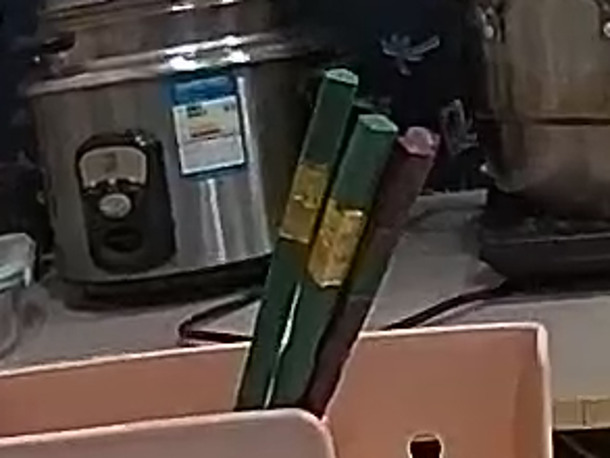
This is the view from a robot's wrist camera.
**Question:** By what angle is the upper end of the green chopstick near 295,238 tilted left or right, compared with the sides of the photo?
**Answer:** right by 16°

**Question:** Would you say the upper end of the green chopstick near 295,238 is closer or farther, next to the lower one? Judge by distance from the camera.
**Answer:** closer

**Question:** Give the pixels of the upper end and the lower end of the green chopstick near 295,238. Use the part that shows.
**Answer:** 346,67 and 249,411

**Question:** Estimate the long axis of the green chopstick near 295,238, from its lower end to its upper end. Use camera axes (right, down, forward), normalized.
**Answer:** x=0.24, y=-0.92, z=-0.32

